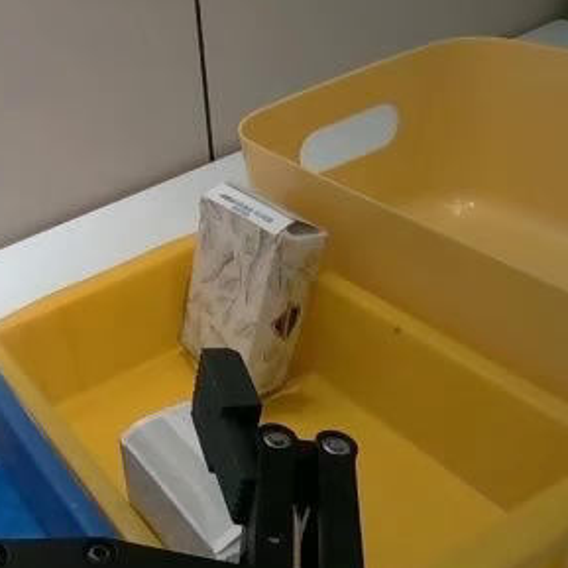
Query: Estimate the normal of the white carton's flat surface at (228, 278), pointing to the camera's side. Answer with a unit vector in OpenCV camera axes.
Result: (-0.71, 0.23, -0.66)
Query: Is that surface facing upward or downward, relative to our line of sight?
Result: Down.
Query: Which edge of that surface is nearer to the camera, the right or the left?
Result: Right.
